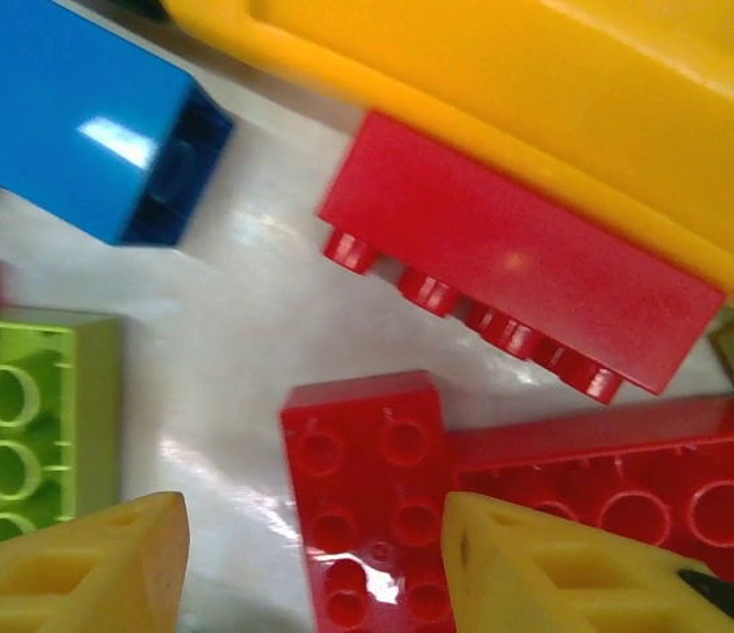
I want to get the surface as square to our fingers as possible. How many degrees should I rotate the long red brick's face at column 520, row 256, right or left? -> turn it right by 7°
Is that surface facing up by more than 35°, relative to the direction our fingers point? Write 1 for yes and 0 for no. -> 0
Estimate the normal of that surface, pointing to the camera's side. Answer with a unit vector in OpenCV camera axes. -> (-0.01, 0.14, -0.99)
